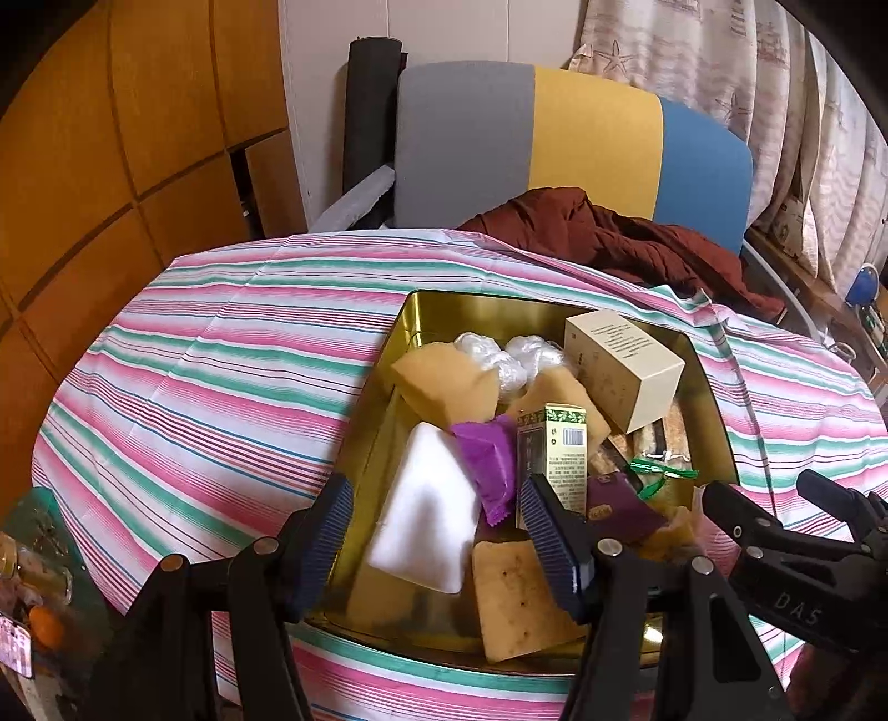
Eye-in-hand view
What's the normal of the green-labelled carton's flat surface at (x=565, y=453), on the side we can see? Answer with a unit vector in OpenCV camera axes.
[0.30, -0.29, -0.91]
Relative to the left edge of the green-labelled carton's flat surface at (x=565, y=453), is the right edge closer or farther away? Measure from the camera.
farther away
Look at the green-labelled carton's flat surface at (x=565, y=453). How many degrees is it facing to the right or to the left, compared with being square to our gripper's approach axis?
to the right by 18°
